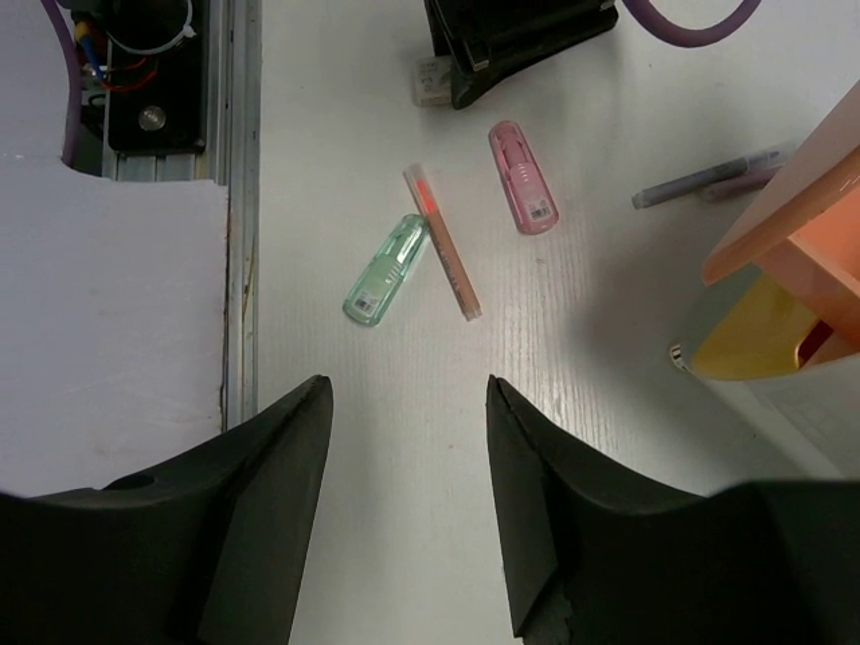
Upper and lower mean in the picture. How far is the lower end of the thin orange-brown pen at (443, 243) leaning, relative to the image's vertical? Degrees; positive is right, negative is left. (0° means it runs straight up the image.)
23
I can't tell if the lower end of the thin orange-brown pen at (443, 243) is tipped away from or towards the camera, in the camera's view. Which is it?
Towards the camera.
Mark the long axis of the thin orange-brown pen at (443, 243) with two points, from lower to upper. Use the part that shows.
(475, 318) and (410, 166)
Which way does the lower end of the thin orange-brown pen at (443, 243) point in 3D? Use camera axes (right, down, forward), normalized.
(0.37, 0.91, -0.15)
